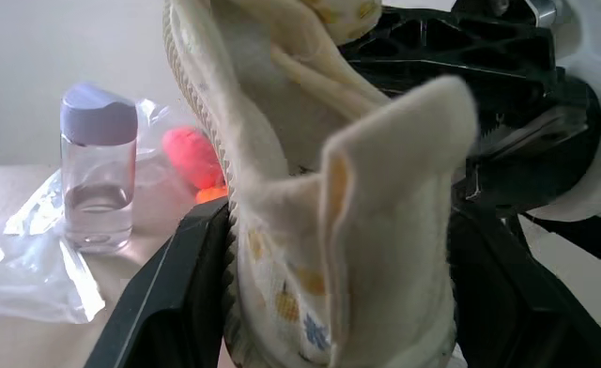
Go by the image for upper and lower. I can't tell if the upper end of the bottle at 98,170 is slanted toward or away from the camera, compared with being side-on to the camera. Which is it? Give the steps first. Ends: upper 97,84; lower 99,253
Axis, lower to upper (right, down, forward): x=0.17, y=-0.93, z=-0.31
Result: toward the camera
